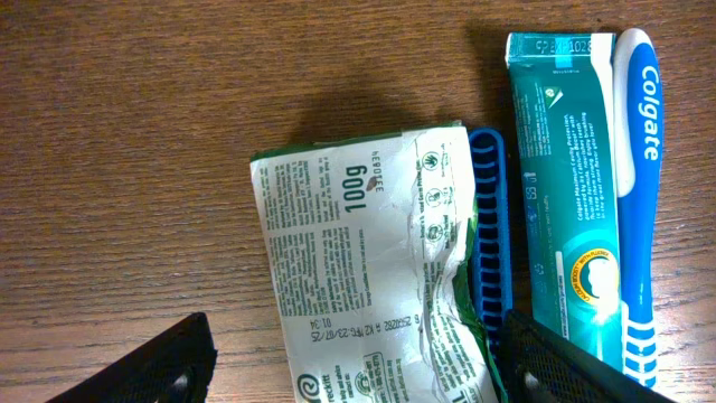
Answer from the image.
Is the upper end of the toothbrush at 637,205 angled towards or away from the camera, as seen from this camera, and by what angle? towards by 6°
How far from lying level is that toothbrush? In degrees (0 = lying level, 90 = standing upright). 0°
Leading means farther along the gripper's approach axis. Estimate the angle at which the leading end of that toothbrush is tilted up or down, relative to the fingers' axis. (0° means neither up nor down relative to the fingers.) up by 68°
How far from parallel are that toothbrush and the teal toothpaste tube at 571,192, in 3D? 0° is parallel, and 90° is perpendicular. 7°
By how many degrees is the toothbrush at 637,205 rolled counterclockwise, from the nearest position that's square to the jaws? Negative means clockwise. 4
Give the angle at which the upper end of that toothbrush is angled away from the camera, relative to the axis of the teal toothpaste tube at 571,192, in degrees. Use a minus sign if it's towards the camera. -6
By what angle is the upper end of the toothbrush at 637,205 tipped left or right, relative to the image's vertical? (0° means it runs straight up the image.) 0°
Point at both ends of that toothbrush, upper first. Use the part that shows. 637,27 and 636,384
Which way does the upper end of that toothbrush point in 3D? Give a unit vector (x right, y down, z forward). x=-0.05, y=-1.00, z=-0.06
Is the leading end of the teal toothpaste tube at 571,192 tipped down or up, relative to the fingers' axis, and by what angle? up by 61°
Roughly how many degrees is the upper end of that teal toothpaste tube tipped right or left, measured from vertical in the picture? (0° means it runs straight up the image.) left by 4°
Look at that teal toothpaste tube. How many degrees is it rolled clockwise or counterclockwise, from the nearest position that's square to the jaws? counterclockwise by 3°
